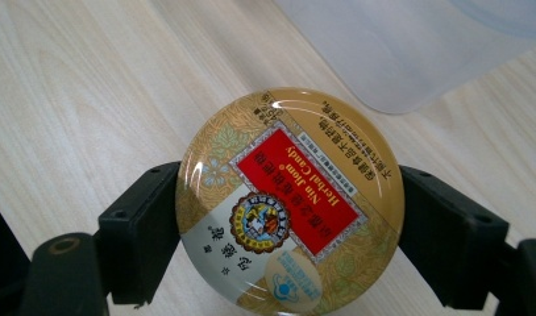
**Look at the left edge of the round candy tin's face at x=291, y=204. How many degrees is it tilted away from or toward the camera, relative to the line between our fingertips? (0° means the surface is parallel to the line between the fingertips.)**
away from the camera by 2°

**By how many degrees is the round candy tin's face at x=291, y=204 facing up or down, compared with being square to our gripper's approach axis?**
up by 20°

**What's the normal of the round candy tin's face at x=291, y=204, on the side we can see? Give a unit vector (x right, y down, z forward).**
(0.01, -0.04, -1.00)

